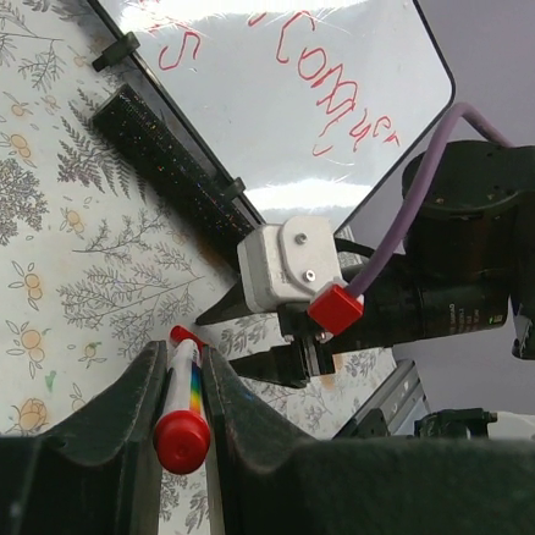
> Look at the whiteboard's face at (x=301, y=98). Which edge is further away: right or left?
The right edge.
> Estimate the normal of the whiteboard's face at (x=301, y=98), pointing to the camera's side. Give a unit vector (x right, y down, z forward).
x=0.55, y=0.09, z=-0.83
